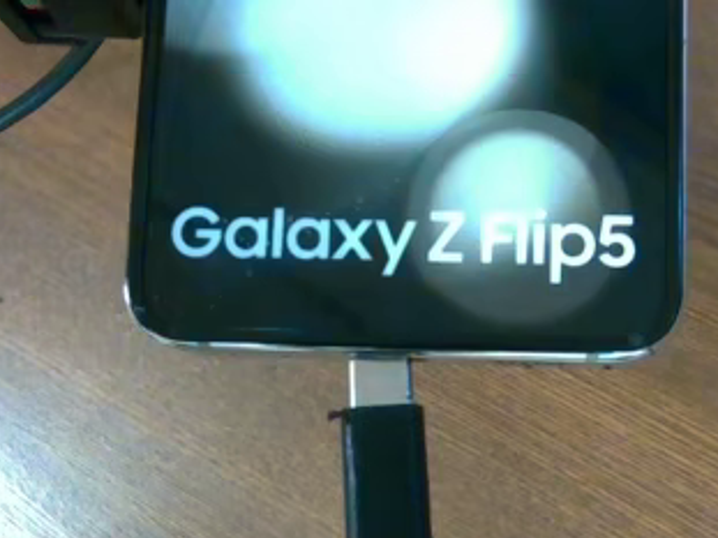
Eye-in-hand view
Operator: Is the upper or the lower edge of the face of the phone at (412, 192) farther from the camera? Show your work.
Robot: Normal (right, down, forward): x=-0.10, y=-0.17, z=-0.98
Result: upper
